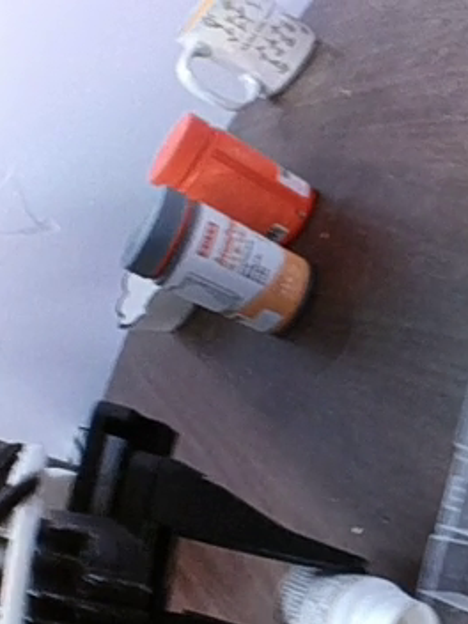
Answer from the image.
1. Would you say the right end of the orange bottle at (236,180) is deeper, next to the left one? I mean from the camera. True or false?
true
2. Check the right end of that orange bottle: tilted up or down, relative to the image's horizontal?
down
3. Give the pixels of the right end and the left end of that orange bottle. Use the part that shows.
(308,219) and (163,141)
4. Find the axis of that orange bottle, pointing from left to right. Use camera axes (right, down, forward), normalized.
x=0.86, y=0.35, z=0.38
